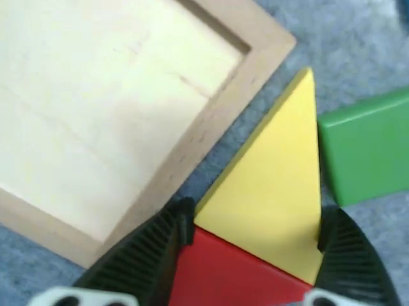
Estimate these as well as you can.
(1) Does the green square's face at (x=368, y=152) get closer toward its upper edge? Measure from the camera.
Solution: yes
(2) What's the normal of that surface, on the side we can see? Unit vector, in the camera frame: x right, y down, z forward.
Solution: (-0.07, 0.41, -0.91)
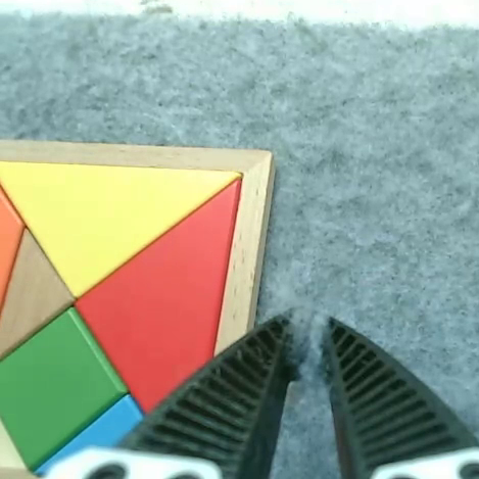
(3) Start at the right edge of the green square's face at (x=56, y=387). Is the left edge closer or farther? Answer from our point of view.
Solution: farther
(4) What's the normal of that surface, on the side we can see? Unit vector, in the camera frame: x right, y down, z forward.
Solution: (-0.24, -0.31, -0.92)
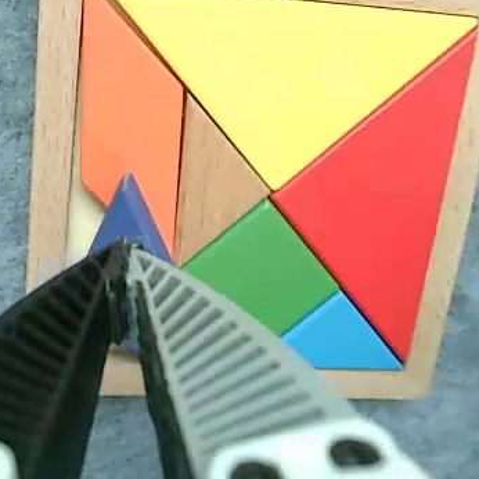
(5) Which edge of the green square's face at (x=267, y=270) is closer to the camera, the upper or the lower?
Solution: upper
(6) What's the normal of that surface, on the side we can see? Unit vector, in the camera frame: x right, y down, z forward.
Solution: (0.25, 0.35, -0.90)
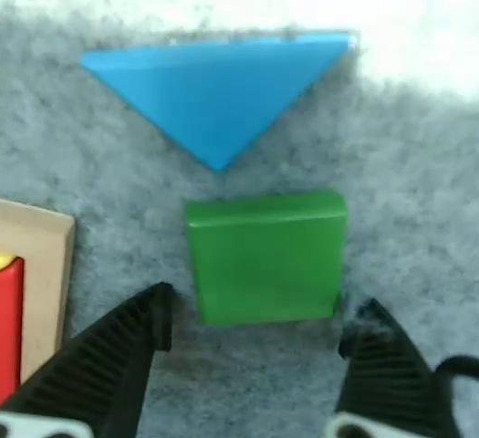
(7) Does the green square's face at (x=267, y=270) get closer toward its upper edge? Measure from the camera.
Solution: yes
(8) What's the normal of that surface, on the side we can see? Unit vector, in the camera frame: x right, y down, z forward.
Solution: (0.04, 0.56, -0.83)
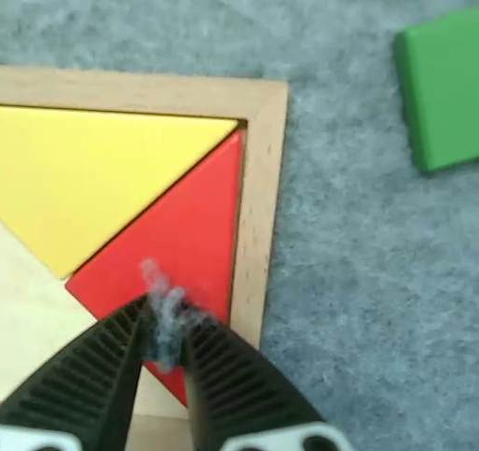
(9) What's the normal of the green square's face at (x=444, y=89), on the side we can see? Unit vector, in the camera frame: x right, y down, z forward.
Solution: (0.01, 0.29, -0.96)
